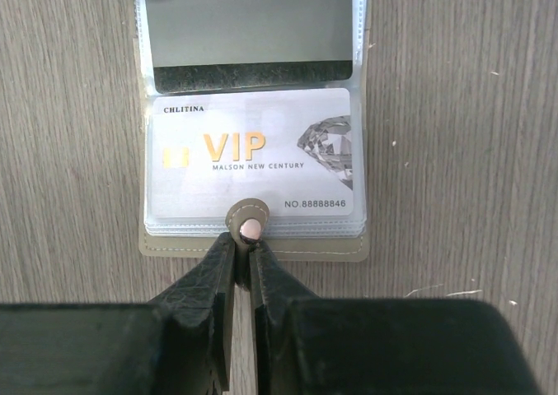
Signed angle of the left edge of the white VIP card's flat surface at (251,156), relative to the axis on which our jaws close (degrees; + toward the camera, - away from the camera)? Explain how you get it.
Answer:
Normal (right, down, forward): x=-0.03, y=0.01, z=-1.00
Line between the fingertips: x=1.00, y=0.00, z=0.09
Result: -7
